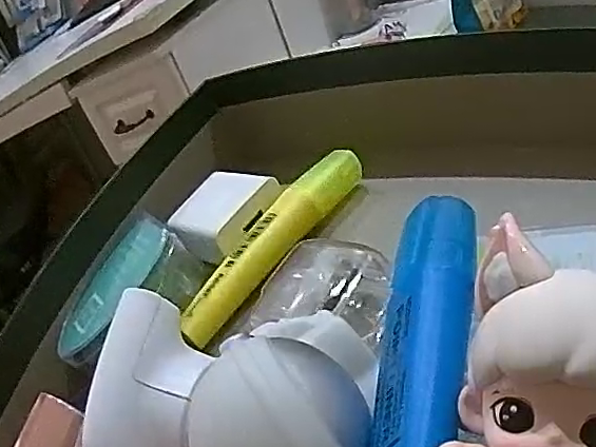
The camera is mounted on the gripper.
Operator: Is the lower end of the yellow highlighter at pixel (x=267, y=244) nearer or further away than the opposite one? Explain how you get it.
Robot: Ends: lower (x=186, y=340); upper (x=355, y=154)
Axis, upper to lower (right, down, forward): x=-0.68, y=0.68, z=-0.27
Result: nearer
